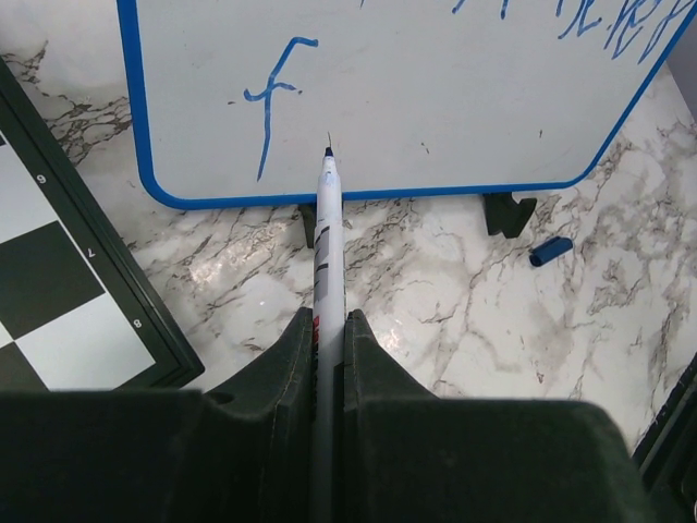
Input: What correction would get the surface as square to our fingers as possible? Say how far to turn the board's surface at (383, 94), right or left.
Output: turn it 22° left
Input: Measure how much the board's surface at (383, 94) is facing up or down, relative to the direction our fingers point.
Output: 4° up
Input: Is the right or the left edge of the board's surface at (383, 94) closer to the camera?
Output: left
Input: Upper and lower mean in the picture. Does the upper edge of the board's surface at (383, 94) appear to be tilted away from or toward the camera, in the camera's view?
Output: toward
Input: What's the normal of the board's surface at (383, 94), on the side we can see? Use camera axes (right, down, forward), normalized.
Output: (0.37, 0.66, -0.65)
